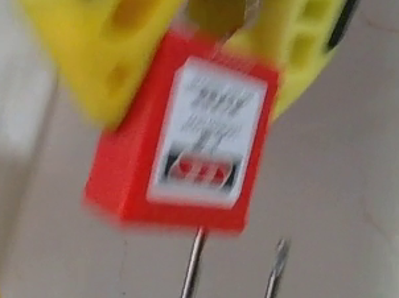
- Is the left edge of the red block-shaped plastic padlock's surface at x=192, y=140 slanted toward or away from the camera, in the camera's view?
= Toward
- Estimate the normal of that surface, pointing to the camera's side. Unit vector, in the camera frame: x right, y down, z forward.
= [0.59, 0.20, -0.78]
